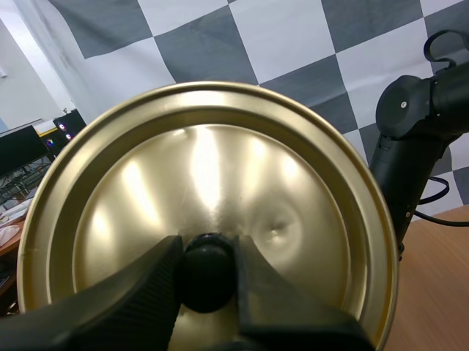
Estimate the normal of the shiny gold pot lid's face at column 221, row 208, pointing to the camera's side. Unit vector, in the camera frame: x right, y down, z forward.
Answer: x=-0.01, y=-0.11, z=-0.99
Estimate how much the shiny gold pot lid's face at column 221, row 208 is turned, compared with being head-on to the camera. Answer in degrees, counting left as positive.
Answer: 3
